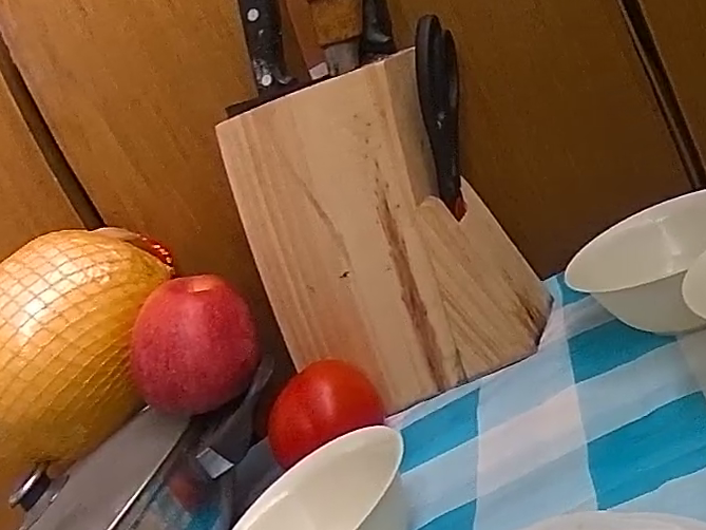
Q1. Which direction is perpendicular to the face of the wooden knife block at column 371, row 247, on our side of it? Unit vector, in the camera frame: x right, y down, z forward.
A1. x=-0.35, y=0.38, z=-0.86

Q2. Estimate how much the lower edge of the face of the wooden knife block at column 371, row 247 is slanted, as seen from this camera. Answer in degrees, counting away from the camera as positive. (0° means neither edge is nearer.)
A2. 22

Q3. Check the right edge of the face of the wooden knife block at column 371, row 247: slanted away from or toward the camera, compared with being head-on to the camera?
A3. Toward the camera.

